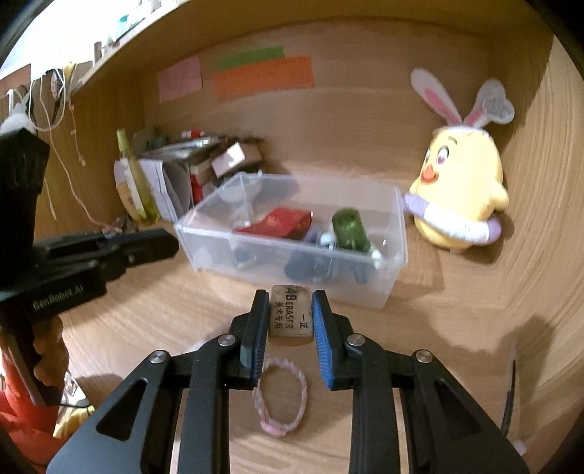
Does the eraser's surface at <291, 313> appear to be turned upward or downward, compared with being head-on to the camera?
up
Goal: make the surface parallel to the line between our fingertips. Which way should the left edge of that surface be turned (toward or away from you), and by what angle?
turn it away from me by 3°
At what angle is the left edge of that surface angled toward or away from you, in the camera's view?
toward by 5°
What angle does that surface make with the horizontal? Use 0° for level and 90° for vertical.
12°
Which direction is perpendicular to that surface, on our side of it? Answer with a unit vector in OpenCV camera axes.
[0.07, -0.72, -0.69]
